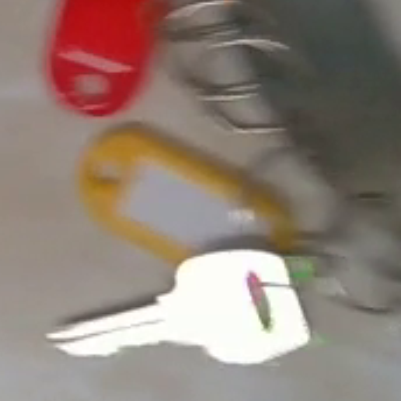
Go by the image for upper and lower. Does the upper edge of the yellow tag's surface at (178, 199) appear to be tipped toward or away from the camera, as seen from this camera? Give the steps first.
Normal (right, down, forward): [-0.16, 0.19, -0.97]
Result: toward the camera
